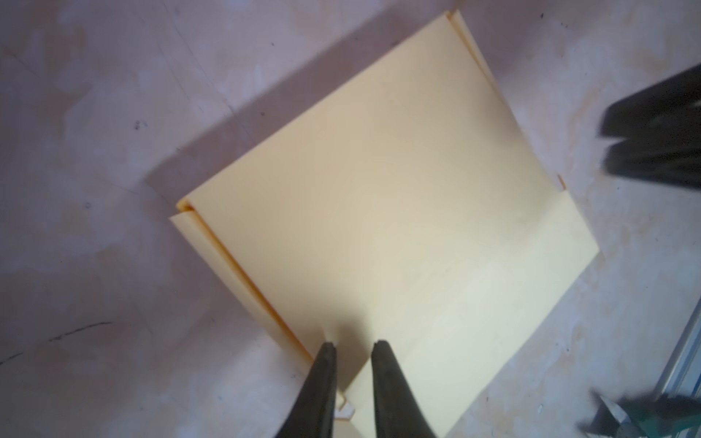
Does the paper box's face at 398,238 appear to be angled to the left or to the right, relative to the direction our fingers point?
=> right
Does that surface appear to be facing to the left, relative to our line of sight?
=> no
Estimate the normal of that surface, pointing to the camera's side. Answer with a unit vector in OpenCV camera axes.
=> x=0.23, y=-0.02, z=-0.97
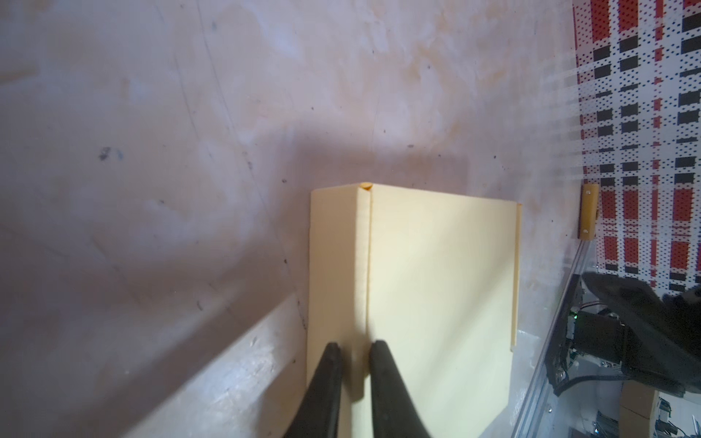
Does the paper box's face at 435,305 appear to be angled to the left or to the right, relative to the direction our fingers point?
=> right
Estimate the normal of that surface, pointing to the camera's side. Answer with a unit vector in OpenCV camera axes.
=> x=0.59, y=0.06, z=-0.80
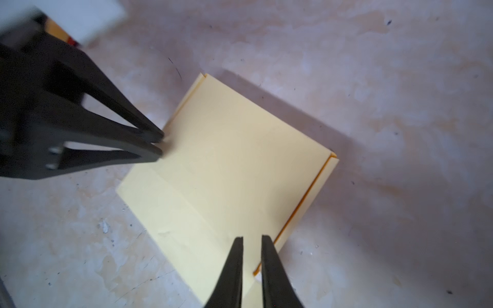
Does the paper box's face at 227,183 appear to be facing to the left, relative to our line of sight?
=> yes
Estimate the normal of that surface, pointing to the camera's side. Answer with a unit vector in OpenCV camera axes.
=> x=-0.28, y=-0.22, z=-0.93
